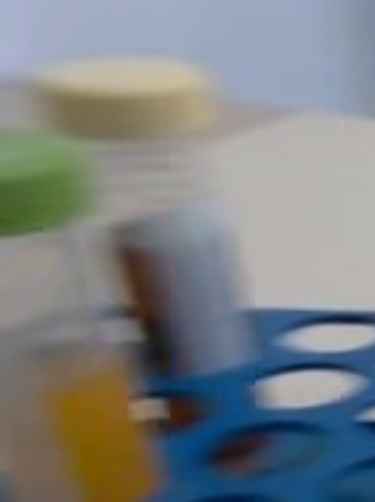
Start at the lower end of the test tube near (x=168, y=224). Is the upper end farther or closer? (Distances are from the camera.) closer
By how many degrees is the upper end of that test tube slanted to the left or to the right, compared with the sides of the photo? 16° left
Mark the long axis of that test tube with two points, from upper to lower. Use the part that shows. (x=121, y=60) and (x=210, y=373)
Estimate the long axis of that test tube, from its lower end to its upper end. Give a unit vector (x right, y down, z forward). [-0.18, -0.93, -0.31]
